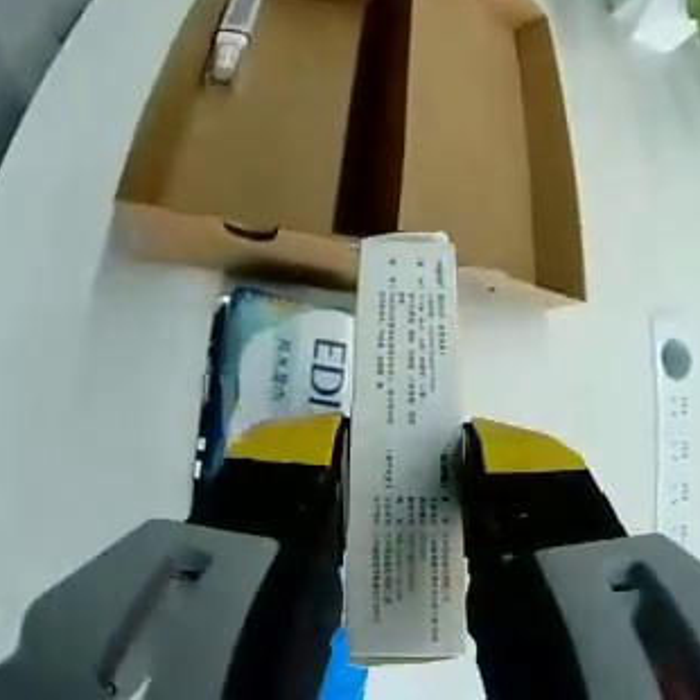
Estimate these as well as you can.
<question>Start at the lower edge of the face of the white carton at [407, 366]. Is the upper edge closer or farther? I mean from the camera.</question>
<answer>Farther.</answer>
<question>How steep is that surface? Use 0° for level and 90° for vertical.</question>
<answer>16 degrees.</answer>
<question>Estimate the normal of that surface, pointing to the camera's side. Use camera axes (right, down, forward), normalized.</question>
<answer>x=-0.02, y=-0.32, z=-0.95</answer>
